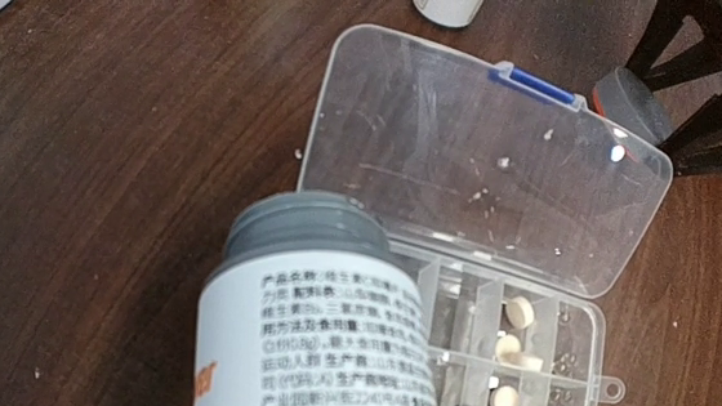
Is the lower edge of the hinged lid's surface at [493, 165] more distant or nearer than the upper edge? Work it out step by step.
Normal (right, down, forward): x=-0.01, y=0.50, z=-0.87
Result: More distant.
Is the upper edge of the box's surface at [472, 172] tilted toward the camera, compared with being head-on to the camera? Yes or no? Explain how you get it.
Normal (right, down, forward): x=0.00, y=0.49, z=-0.87
Result: Yes.
